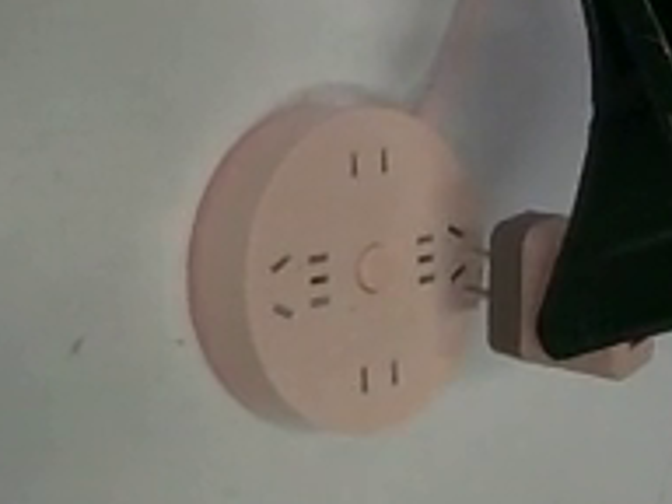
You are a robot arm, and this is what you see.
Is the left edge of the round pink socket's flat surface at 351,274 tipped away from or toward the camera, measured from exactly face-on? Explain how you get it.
Normal (right, down, forward): [0.65, 0.07, -0.75]
Result: Toward the camera.
